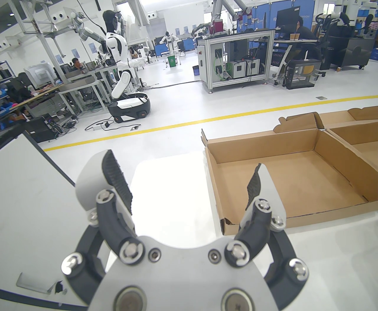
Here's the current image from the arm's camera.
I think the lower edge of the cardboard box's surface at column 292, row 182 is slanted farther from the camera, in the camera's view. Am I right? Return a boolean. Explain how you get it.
Normal (right, down, forward): [-0.17, -0.78, -0.61]
Result: false
